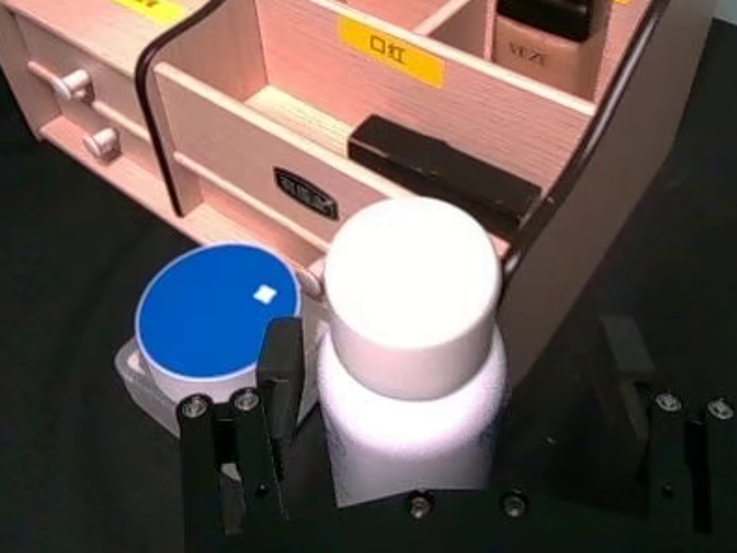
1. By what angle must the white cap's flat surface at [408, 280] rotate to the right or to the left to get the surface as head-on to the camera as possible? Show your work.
Normal (right, down, forward): [-0.08, -0.45, -0.89]
Result: Turn it 2° right.
